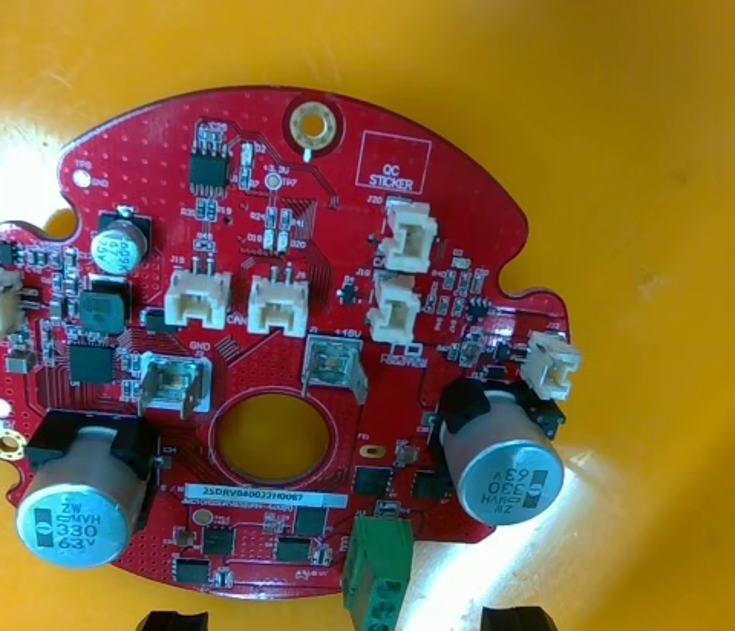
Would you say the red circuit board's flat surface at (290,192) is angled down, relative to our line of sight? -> yes
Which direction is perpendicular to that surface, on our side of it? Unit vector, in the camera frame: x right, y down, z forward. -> x=0.12, y=0.40, z=-0.91
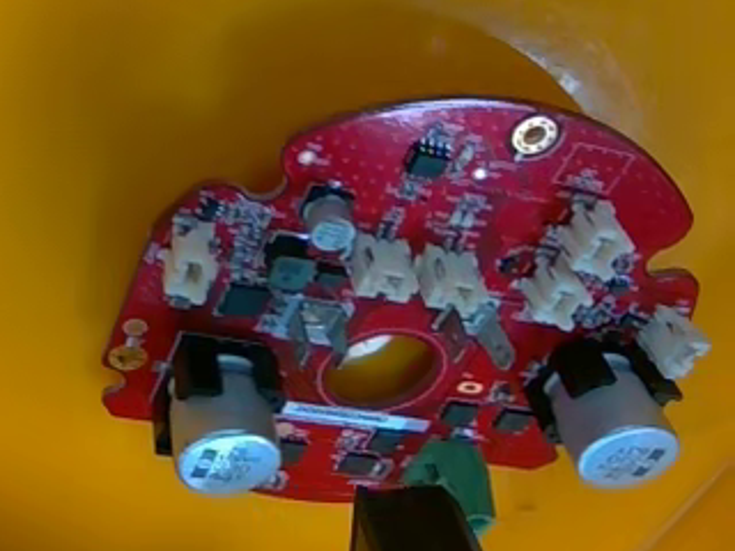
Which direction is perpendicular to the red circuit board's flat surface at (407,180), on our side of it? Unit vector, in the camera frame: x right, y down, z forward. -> x=0.23, y=0.69, z=-0.68
